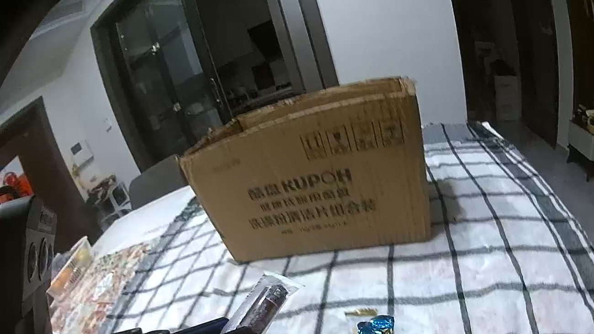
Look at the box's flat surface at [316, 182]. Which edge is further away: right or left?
the left edge

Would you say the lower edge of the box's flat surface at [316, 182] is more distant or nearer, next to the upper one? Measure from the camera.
more distant

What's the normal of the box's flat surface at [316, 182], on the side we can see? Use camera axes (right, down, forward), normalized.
x=-0.27, y=0.43, z=-0.86

